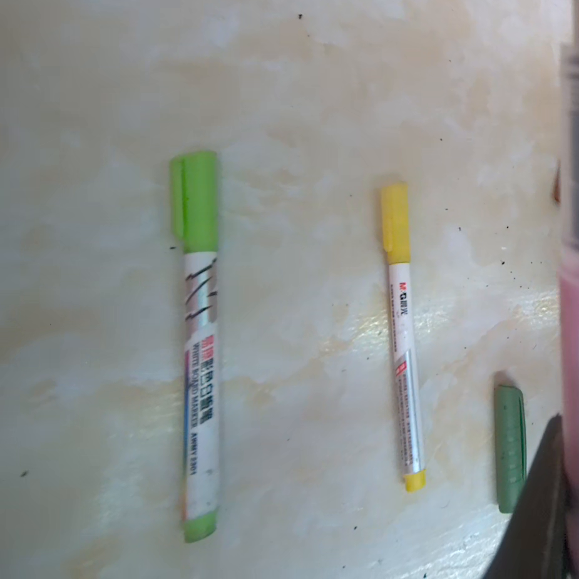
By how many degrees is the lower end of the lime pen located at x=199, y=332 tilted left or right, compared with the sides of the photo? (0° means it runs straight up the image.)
1° right.
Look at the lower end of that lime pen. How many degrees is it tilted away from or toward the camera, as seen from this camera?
2° toward.
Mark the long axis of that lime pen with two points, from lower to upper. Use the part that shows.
x=204, y=537 and x=194, y=150
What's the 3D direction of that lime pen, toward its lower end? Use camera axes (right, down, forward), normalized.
[0.11, 0.99, -0.08]
